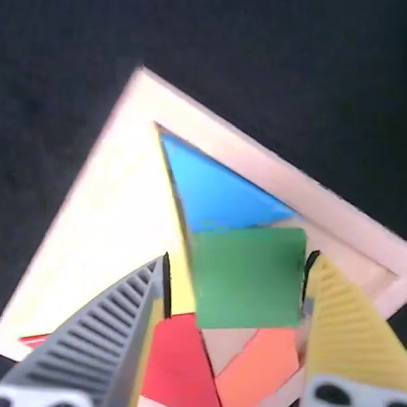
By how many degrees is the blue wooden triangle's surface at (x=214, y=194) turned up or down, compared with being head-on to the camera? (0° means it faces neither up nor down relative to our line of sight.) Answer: 25 deg down
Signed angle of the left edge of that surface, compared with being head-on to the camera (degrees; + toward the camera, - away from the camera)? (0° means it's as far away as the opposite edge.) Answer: 2
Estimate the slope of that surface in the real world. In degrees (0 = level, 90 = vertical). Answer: 3 deg
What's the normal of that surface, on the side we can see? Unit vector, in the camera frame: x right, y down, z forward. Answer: [0.00, 0.45, -0.89]
